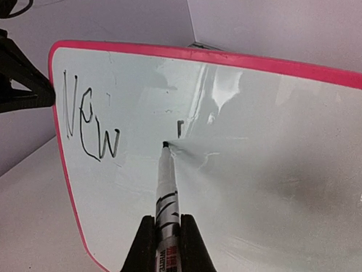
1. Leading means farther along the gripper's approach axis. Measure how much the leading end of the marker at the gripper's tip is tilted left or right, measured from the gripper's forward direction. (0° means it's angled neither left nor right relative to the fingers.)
Left by 1 deg
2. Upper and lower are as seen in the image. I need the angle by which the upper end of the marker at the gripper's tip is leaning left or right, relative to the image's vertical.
0 deg
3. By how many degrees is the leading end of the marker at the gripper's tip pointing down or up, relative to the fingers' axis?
Down by 10 deg
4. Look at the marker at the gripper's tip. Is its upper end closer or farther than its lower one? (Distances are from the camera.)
Farther
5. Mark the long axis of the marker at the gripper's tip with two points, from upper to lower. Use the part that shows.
(166, 142) and (168, 271)
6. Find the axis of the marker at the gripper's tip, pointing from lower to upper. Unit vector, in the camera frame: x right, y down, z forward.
[-0.05, -0.42, 0.90]
